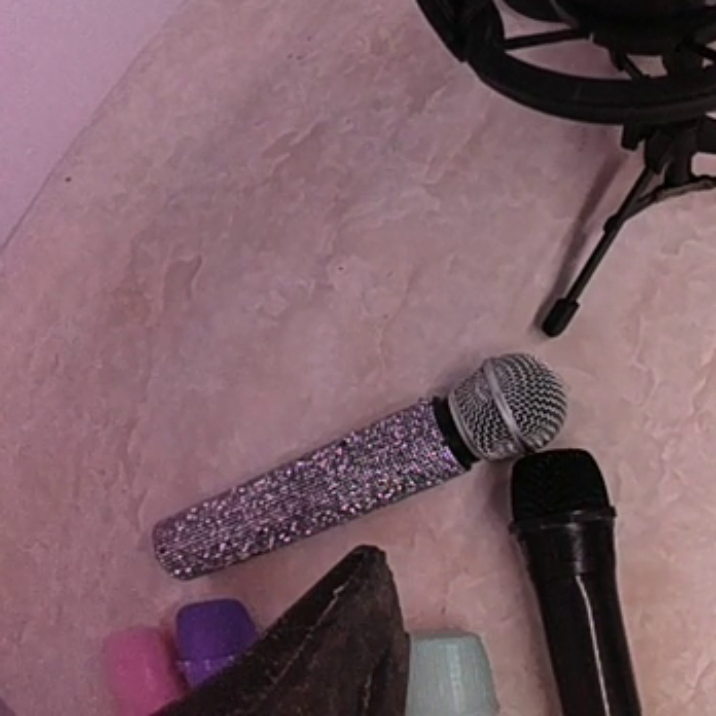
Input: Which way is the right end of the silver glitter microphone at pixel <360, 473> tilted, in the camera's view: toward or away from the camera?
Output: toward
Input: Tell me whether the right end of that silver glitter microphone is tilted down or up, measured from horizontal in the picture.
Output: up
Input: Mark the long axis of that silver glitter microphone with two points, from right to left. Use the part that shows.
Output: <560, 381> and <157, 558>
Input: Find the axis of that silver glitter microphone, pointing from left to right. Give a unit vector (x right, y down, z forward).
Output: x=0.85, y=-0.41, z=-0.32
